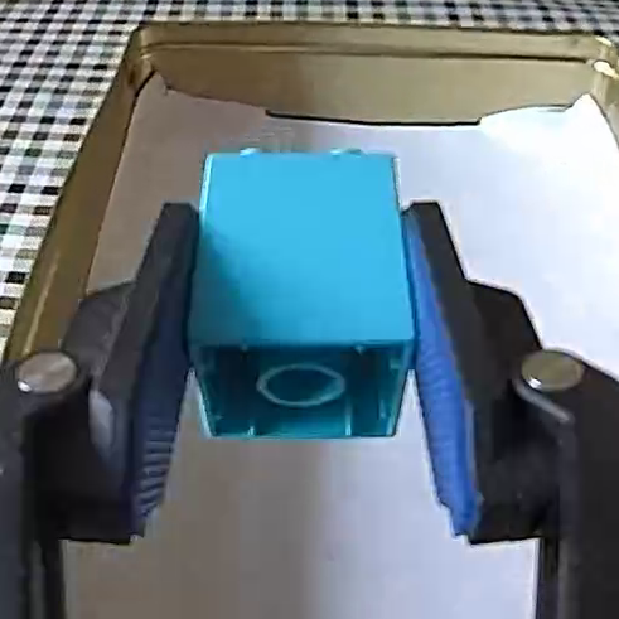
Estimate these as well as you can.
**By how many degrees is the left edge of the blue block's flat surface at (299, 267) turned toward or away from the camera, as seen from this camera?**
1 degree away.

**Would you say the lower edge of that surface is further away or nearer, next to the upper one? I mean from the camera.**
Nearer.

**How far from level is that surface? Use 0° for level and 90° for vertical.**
9 degrees.

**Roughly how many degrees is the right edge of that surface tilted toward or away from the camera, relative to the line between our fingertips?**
2 degrees toward.

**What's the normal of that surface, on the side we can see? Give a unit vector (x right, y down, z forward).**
x=-0.01, y=-0.56, z=-0.83

